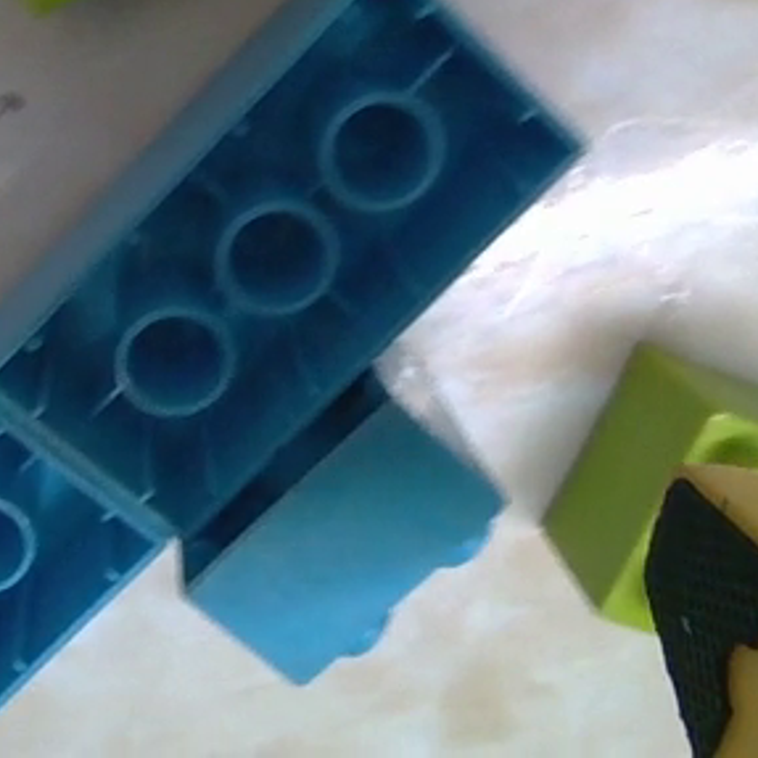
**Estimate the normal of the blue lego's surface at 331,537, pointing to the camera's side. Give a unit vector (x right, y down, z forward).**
x=0.32, y=0.47, z=-0.82

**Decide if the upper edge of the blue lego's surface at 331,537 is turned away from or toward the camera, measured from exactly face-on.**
toward

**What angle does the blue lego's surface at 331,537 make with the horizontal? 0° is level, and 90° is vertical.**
6 deg

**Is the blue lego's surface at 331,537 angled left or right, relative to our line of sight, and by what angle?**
20 deg right

